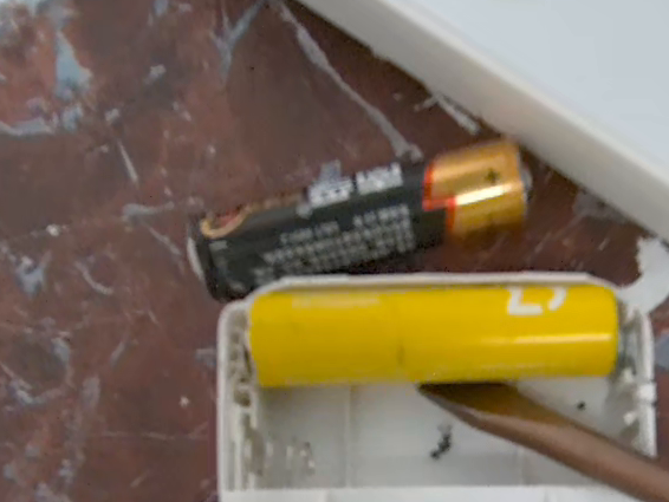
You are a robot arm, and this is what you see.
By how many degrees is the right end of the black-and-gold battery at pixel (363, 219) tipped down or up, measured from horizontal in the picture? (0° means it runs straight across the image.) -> 15° up
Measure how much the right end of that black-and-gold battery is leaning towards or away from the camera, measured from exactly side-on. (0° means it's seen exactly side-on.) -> 6° towards
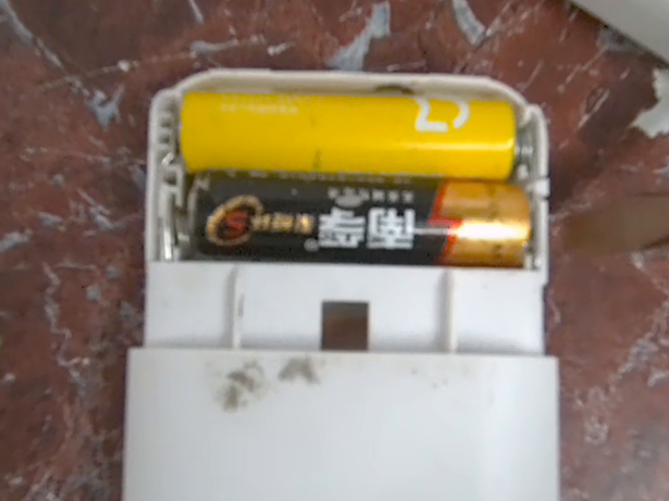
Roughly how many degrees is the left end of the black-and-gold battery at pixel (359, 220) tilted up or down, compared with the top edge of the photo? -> 3° up
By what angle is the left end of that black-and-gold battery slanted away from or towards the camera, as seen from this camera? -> 2° towards
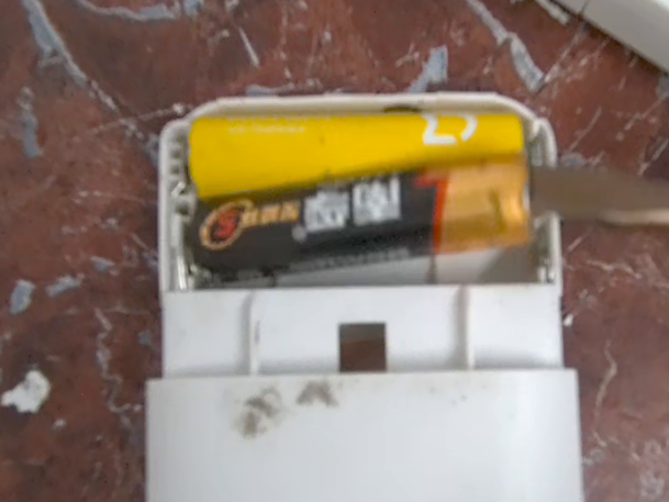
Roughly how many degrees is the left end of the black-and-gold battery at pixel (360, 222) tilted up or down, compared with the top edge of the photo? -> 8° down
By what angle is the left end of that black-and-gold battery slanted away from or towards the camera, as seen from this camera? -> 6° away
